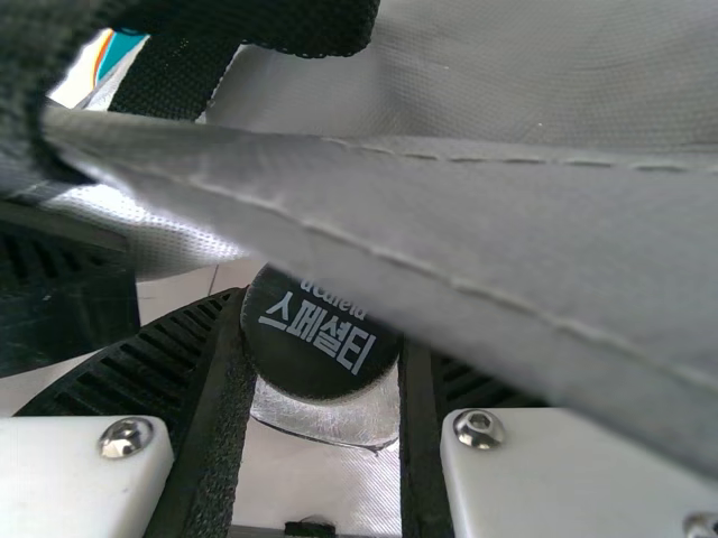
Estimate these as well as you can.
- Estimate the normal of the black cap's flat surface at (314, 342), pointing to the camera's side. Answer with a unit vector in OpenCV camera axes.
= x=-0.08, y=-0.17, z=-0.98
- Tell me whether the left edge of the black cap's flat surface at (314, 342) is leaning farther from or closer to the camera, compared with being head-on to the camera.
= Farther.
